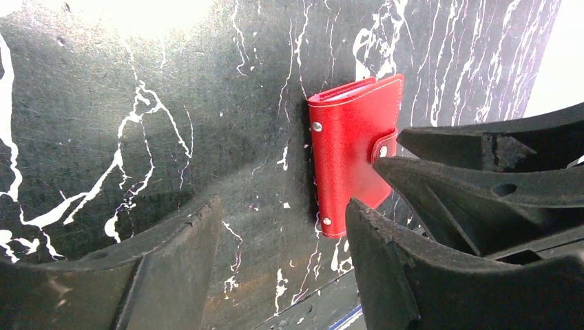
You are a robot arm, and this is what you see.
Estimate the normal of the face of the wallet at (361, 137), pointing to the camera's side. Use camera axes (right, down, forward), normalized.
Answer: [0.65, 0.31, -0.70]
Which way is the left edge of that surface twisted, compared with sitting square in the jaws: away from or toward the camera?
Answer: Toward.
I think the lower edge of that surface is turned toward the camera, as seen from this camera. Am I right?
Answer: No.
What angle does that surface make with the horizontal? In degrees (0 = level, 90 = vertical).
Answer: 1°.
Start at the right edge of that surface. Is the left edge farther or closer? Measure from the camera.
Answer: Closer.
